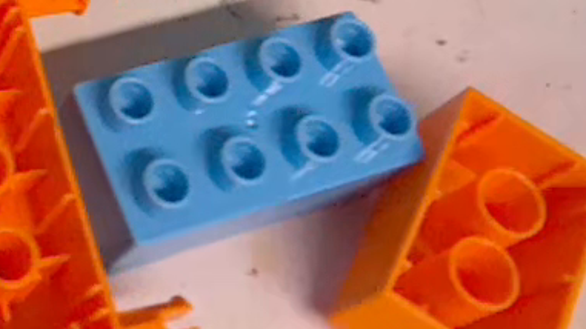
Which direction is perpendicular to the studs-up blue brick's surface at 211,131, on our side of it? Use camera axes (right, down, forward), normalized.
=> x=0.46, y=-0.39, z=-0.80
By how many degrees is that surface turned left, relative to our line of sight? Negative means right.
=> -26
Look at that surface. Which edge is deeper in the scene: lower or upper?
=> Upper
